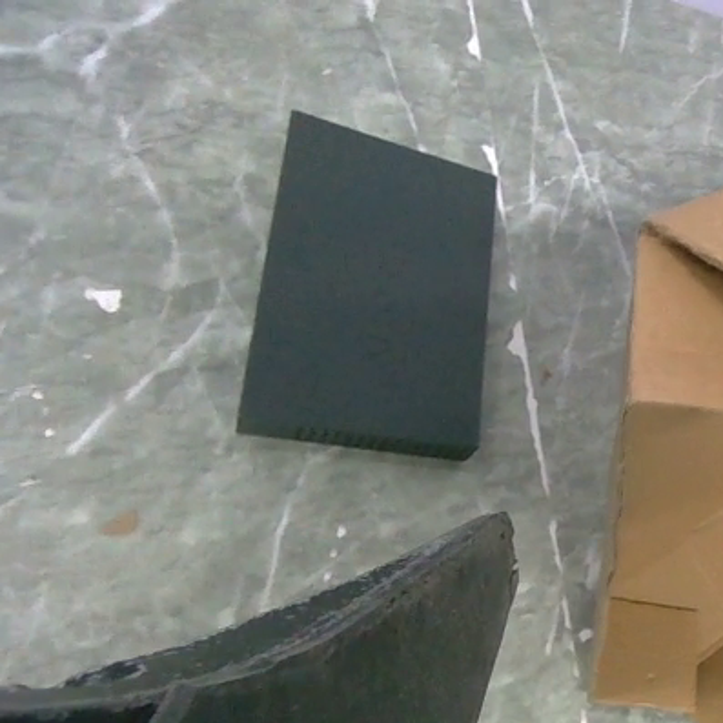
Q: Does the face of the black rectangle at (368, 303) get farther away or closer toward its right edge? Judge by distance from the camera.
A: Farther away
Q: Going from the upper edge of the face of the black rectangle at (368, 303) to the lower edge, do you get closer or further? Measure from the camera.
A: Closer
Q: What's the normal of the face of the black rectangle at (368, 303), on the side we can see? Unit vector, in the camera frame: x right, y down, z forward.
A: x=0.16, y=-0.35, z=-0.92
